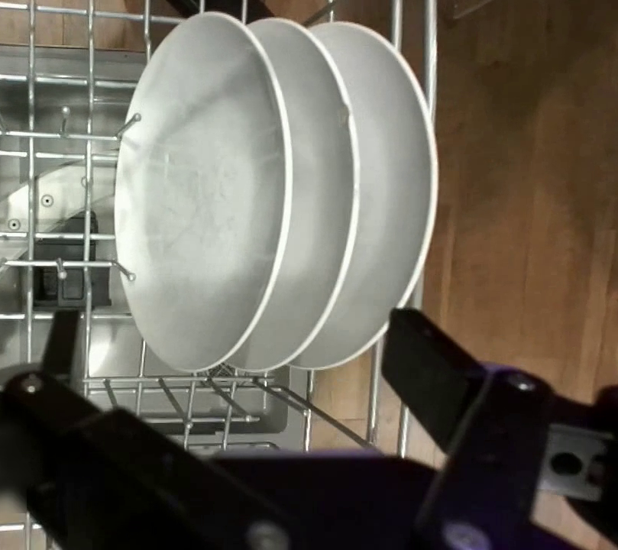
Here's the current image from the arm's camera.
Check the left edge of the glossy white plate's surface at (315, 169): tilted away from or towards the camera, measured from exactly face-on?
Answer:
away from the camera
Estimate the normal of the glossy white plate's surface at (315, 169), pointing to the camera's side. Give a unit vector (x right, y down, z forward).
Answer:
(-0.75, 0.05, -0.66)
